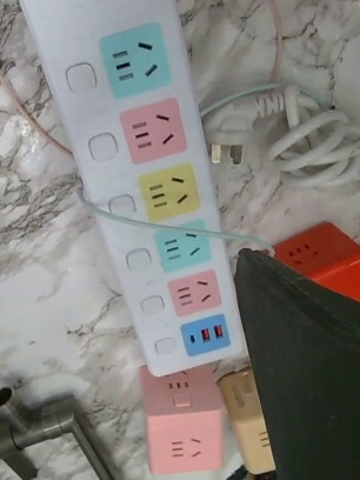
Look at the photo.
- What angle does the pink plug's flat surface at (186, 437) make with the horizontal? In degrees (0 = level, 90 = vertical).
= 2°.
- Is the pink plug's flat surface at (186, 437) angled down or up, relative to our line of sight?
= Down.
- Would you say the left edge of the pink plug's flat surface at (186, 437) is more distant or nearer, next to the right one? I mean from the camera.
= Nearer.
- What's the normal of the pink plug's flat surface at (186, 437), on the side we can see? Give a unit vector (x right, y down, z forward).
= x=0.15, y=0.42, z=-0.89
